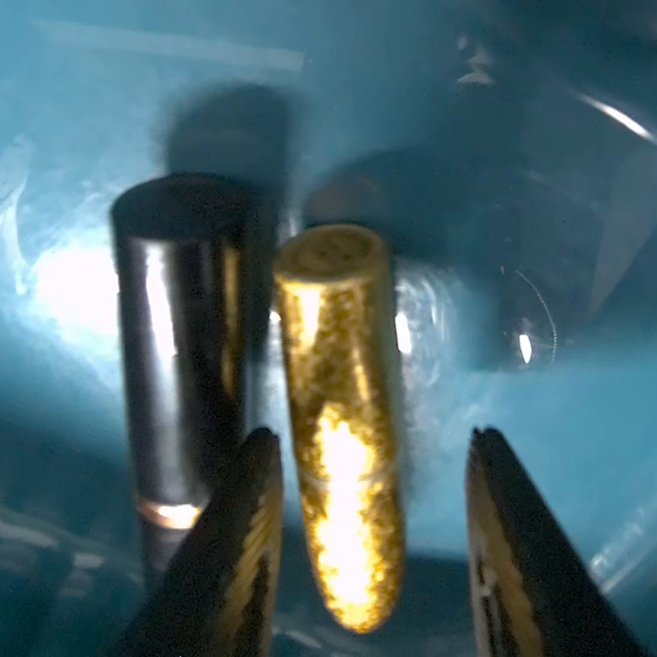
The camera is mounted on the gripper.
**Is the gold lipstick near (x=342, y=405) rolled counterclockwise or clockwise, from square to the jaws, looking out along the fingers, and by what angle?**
3 degrees counterclockwise.

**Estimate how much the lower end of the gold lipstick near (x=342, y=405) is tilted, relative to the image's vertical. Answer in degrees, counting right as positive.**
4

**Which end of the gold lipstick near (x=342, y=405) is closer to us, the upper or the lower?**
Upper.

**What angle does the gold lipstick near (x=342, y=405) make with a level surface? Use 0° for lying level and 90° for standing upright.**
1 degree.

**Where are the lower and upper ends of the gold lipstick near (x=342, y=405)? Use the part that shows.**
(x=359, y=633) and (x=328, y=225)

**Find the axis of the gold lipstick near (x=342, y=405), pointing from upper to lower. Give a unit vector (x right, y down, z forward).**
x=0.08, y=0.80, z=0.59

